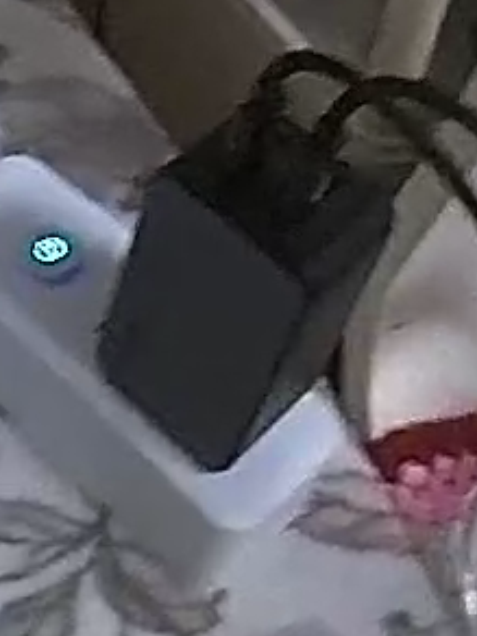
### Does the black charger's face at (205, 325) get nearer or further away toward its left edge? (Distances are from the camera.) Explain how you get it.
Normal (right, down, forward): [-0.56, 0.50, -0.66]
Result: Further away.

